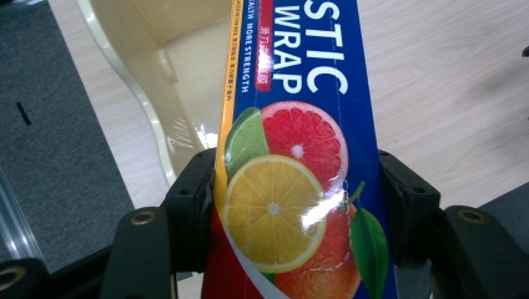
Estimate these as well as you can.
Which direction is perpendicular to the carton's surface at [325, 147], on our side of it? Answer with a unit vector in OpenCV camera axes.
[0.02, -0.34, -0.94]

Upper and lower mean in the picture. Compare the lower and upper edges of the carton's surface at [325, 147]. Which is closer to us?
The lower edge

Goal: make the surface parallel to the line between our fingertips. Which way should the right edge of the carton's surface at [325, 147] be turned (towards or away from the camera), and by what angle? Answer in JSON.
{"turn": "towards", "degrees": 1}

